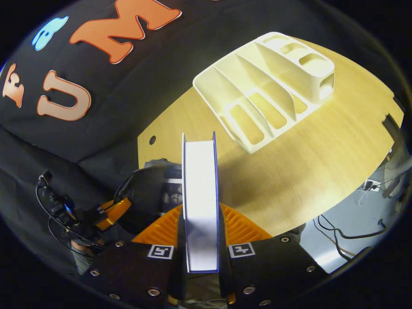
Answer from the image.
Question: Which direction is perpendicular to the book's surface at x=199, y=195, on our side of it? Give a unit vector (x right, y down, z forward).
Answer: x=-0.01, y=-0.32, z=-0.95

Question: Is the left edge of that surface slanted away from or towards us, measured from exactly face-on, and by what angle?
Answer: 3° away from us

